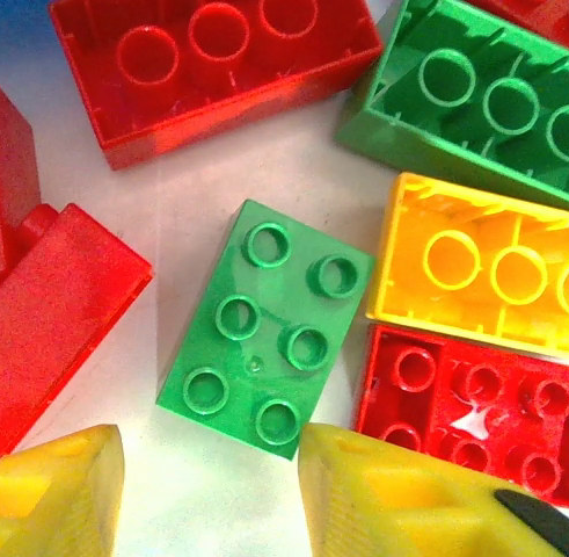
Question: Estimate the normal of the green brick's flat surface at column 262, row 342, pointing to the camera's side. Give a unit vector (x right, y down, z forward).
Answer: x=0.24, y=0.01, z=-0.97

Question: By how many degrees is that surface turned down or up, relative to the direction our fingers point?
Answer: up by 25 degrees

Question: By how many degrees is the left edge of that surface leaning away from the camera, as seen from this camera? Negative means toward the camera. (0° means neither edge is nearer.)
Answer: -11

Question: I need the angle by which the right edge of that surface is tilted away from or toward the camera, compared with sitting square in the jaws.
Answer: away by 4 degrees

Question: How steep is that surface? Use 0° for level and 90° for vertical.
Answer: 3 degrees

